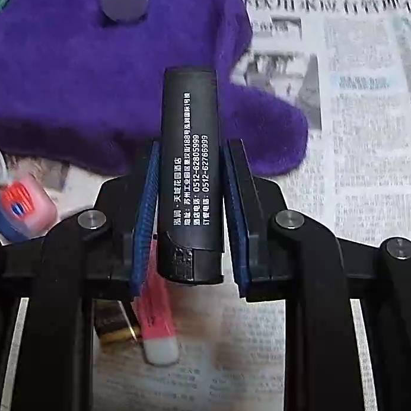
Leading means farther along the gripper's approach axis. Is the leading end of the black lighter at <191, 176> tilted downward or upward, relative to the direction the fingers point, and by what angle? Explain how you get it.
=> Ends: upper <192, 66>; lower <190, 285>
Axis, lower to upper (right, down, forward): (-0.01, -0.95, 0.30)
Fingers: (-0.04, -0.62, 0.79)
Result: Up by 34°
